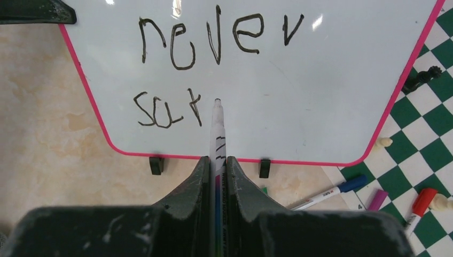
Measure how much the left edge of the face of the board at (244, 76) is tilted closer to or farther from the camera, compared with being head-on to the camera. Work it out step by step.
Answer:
Normal (right, down, forward): x=-0.08, y=0.60, z=-0.80
Result: farther by 1 degree
